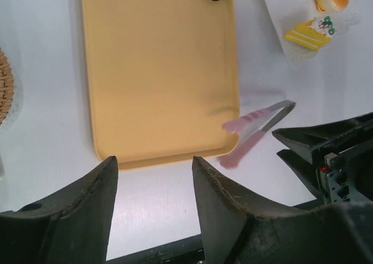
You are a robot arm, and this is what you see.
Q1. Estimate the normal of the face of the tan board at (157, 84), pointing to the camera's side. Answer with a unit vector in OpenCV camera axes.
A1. [0.53, 0.03, -0.85]

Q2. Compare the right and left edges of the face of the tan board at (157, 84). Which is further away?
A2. The right edge.

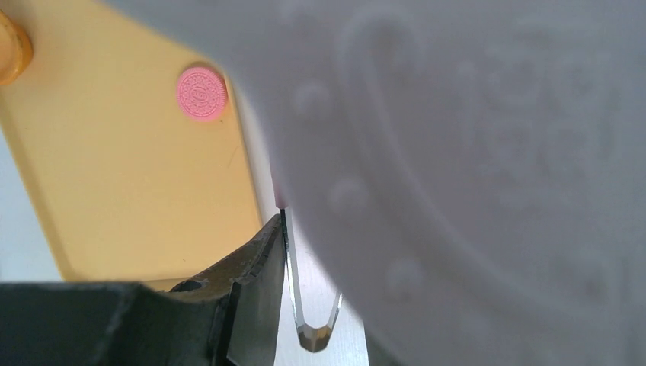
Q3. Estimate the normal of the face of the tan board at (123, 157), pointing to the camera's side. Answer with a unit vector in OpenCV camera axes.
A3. [-0.12, 0.27, -0.96]

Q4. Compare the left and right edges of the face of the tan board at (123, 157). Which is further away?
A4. The left edge.

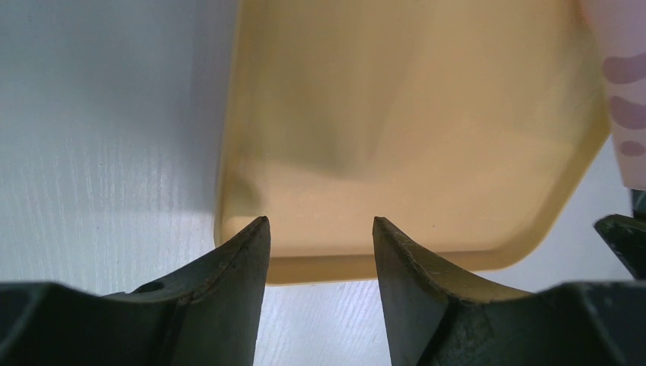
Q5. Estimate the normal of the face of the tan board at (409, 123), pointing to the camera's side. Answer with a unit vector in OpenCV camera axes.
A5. [0.31, 0.47, -0.83]

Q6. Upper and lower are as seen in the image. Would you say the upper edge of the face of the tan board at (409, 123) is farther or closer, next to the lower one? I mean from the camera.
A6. Closer.

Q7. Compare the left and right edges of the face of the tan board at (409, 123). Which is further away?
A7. The right edge.

